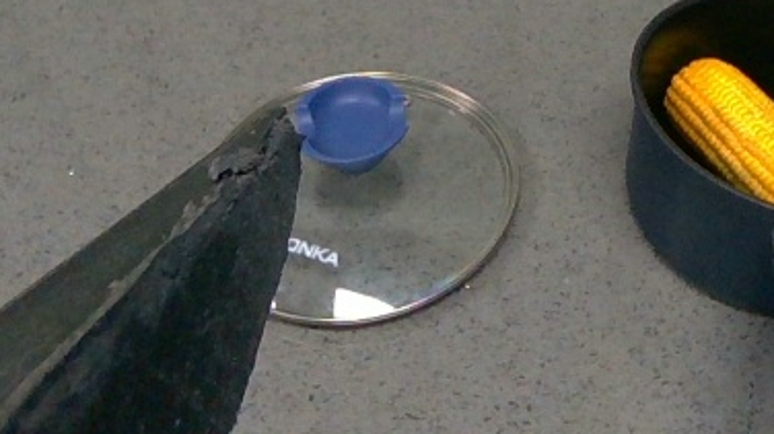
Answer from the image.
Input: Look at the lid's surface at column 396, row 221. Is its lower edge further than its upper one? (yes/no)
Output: no
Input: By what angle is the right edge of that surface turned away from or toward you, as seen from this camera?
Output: 4 degrees toward
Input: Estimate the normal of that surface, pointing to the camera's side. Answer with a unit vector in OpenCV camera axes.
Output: (-0.06, -0.65, -0.76)
